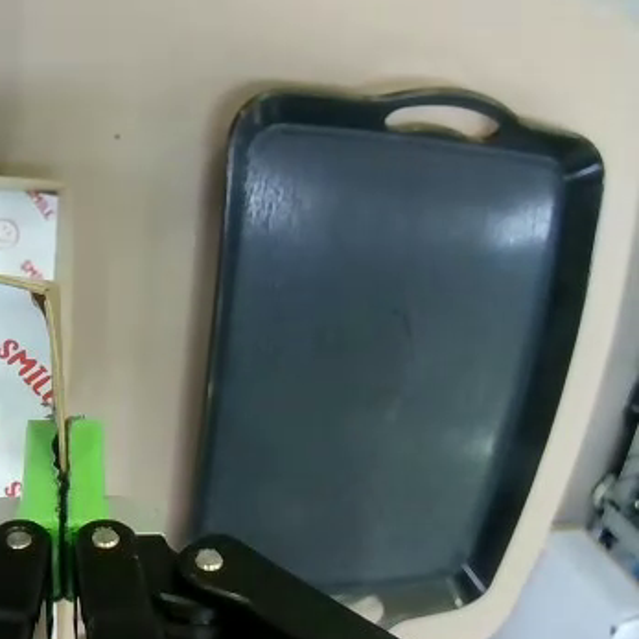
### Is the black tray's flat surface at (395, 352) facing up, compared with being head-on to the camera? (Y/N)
N

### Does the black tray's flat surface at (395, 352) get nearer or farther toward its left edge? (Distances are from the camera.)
nearer

